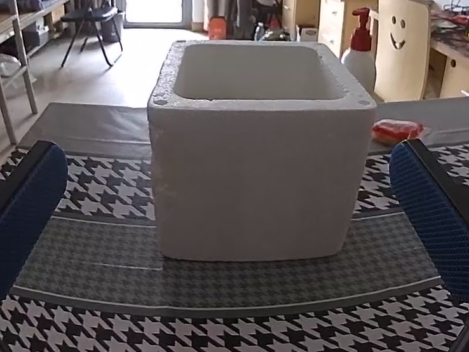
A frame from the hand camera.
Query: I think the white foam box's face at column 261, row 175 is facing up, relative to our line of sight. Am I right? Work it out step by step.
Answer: Normal (right, down, forward): [0.04, 0.59, -0.81]
Result: no
